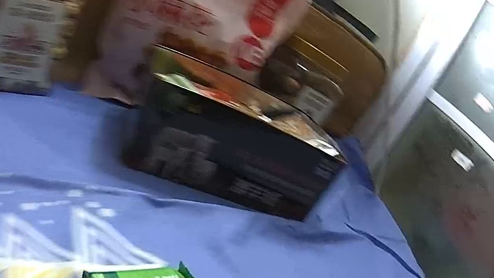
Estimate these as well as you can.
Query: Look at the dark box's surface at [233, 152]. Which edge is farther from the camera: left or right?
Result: Right
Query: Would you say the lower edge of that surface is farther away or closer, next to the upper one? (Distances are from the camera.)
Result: Farther away
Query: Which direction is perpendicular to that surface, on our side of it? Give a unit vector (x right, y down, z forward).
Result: (0.23, 0.46, -0.86)
